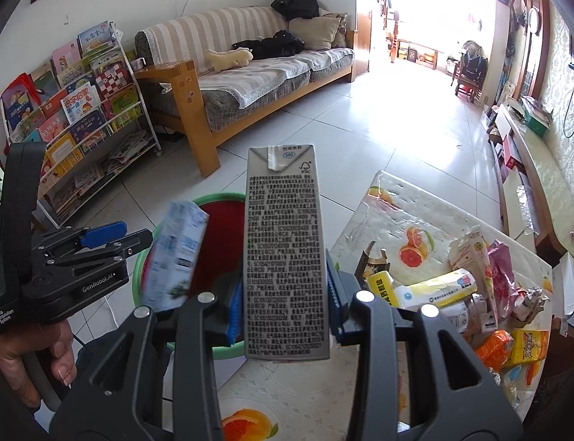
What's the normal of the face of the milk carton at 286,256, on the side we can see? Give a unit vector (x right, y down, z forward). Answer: (-0.05, -0.34, -0.94)
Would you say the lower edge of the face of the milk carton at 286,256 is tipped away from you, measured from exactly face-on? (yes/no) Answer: no
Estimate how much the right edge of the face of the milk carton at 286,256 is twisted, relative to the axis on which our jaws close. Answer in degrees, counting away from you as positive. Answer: -3
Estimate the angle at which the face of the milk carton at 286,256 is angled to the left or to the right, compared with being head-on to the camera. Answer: to the left by 3°
